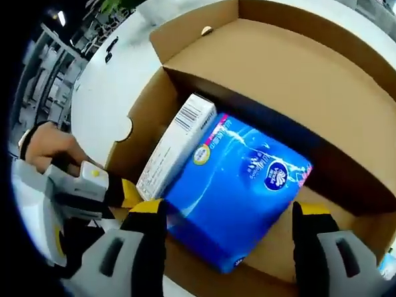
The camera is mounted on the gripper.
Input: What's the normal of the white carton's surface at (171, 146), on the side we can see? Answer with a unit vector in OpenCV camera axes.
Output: (-0.38, -0.16, -0.91)
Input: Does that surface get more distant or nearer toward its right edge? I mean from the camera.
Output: nearer
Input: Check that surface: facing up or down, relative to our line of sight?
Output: up
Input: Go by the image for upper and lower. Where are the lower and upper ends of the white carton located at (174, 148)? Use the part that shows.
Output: (143, 199) and (208, 99)
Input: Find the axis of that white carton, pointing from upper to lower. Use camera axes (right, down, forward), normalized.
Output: (-0.57, 0.82, 0.09)
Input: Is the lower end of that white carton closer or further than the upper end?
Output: further
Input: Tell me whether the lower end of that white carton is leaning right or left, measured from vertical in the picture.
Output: left
